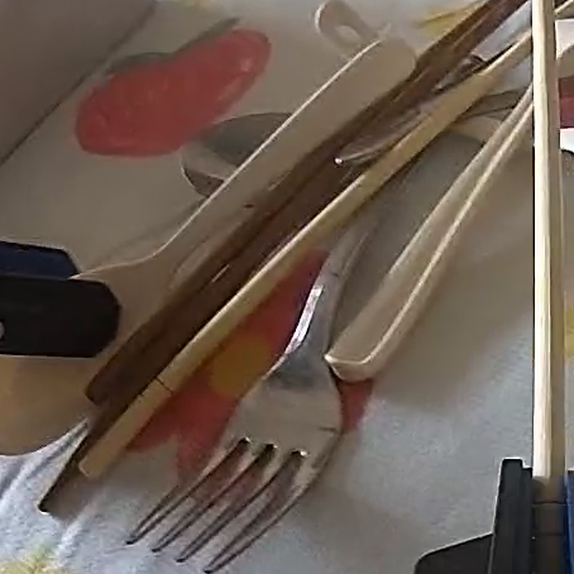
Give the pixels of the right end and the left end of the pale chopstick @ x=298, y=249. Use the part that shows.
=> x=532, y=38 and x=82, y=475
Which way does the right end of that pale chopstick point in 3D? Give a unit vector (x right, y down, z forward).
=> [0.70, -0.68, 0.21]
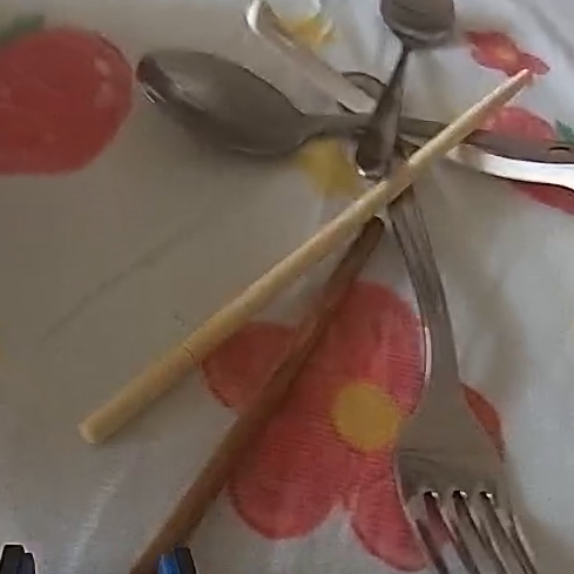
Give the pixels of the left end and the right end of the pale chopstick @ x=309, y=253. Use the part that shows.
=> x=84, y=437 and x=529, y=70
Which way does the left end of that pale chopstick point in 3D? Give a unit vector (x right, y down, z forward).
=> [-0.65, 0.54, -0.54]
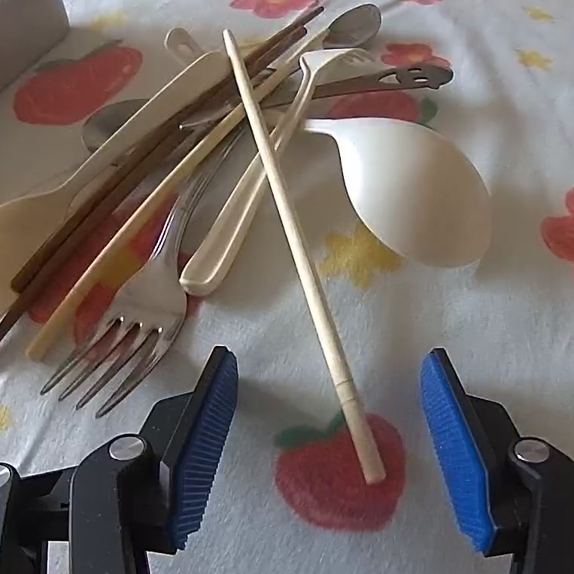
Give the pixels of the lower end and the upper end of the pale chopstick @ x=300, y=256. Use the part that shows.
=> x=379, y=481 and x=227, y=29
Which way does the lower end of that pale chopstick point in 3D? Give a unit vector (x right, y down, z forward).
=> [0.27, 0.87, -0.40]
